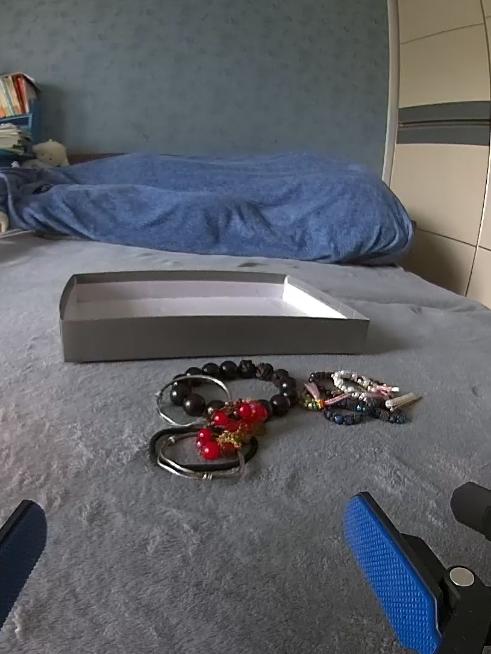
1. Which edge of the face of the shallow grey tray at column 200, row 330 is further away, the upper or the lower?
The lower edge
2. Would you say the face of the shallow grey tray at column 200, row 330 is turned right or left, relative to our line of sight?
Right
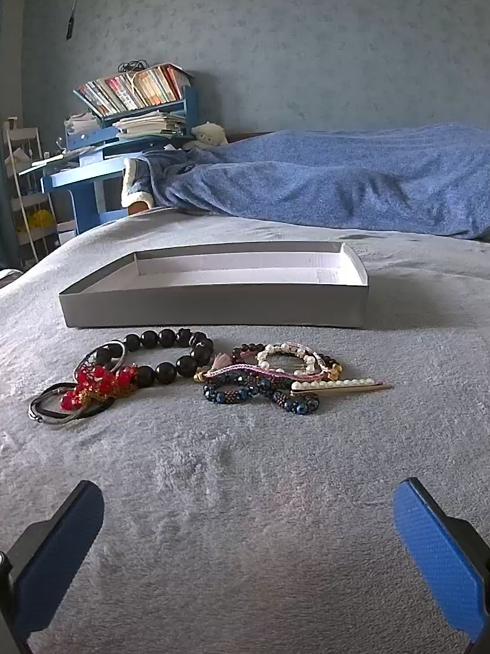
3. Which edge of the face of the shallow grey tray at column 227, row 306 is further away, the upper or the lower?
The lower edge
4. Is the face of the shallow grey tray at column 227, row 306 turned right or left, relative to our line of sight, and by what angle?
Left by 12 degrees
